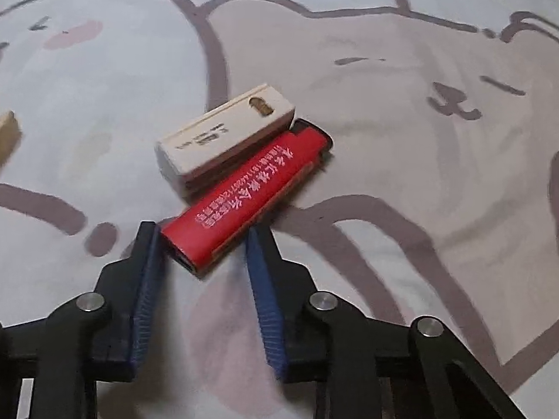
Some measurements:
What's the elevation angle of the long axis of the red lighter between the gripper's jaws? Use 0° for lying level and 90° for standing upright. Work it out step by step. Ends: left 175,258; right 321,127
Axis, right to left (right, down, forward): [-0.63, 0.62, -0.46]
Up: [0.05, -0.53, -0.85]
Result: 1 deg
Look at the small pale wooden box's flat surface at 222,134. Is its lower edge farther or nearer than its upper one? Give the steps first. Normal (right, down, forward): [0.18, -0.41, -0.90]
Result: nearer
